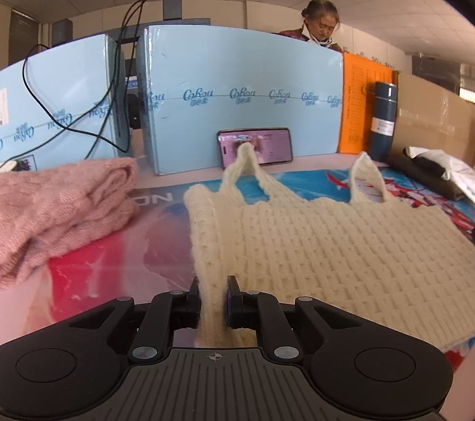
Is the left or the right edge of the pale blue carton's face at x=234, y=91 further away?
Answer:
Right.
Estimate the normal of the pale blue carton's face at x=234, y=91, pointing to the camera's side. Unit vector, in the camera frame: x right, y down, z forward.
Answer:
x=0.45, y=0.42, z=-0.79
